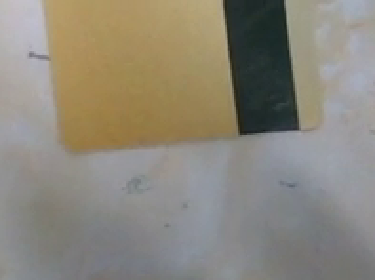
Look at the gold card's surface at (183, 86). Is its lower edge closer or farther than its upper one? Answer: closer
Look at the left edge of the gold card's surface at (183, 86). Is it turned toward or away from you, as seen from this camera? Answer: toward
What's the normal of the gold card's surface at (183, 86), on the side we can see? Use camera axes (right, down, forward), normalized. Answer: (0.14, -0.31, -0.94)
